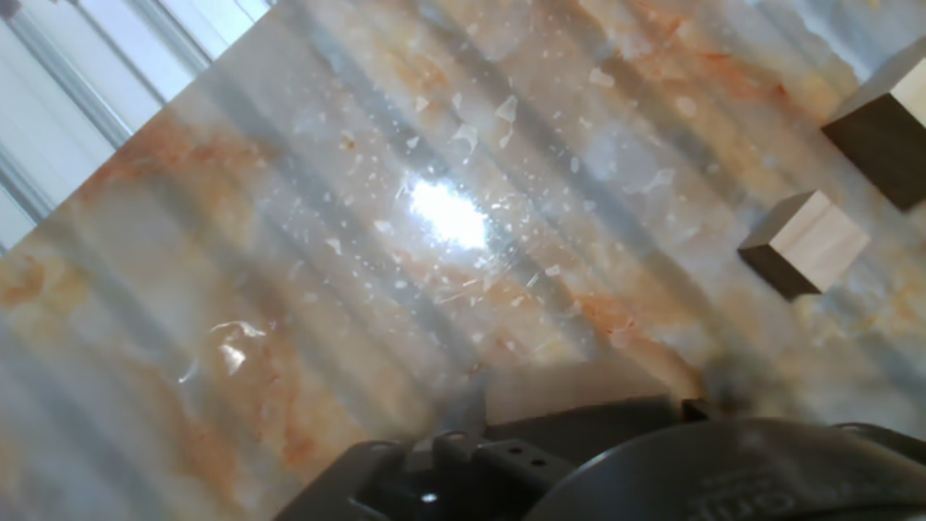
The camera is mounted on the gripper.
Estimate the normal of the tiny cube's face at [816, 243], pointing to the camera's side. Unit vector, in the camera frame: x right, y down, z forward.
[0.00, -0.09, -1.00]

